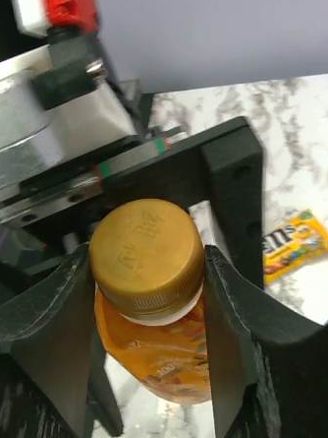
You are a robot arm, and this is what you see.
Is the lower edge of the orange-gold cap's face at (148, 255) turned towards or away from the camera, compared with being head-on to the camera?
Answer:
Towards.
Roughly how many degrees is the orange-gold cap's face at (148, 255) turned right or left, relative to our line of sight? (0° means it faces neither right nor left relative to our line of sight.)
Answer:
11° left.
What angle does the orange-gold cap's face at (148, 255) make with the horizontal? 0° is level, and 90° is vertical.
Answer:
7°.
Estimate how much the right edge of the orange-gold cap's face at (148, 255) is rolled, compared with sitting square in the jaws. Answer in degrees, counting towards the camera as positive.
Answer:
7
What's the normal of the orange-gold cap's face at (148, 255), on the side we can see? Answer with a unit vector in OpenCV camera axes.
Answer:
(-0.13, -0.51, -0.85)
